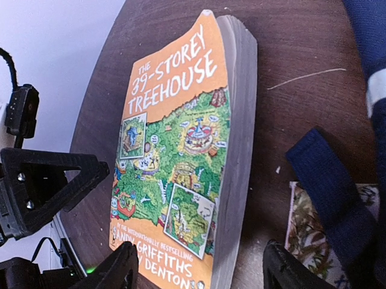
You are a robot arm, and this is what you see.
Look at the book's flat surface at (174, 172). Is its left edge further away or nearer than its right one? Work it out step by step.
Normal (right, down, forward): (-0.68, -0.12, -0.72)
Result: Further away.
